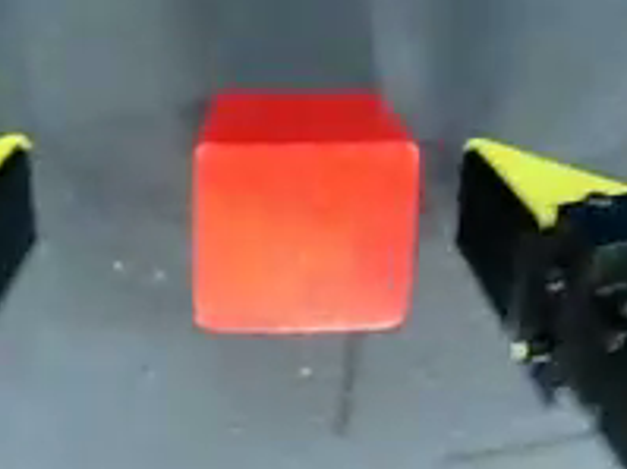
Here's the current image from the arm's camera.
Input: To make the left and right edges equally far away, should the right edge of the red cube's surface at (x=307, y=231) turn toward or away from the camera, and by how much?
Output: turn it toward the camera by 5°
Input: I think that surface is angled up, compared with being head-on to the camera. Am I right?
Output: no
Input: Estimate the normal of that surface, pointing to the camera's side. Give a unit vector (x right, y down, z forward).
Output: (0.08, 0.43, -0.90)
